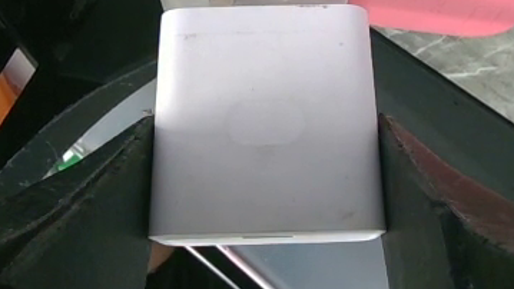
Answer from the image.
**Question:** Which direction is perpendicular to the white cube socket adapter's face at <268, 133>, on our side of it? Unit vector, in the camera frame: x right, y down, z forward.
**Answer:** (-0.03, -0.21, -0.98)

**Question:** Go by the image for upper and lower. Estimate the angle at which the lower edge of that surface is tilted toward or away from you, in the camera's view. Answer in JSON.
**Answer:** {"direction": "toward", "degrees": 13}

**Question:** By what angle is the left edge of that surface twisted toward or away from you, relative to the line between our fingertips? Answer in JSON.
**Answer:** {"direction": "toward", "degrees": 2}

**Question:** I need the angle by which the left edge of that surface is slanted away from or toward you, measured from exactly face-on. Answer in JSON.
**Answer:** {"direction": "away", "degrees": 1}

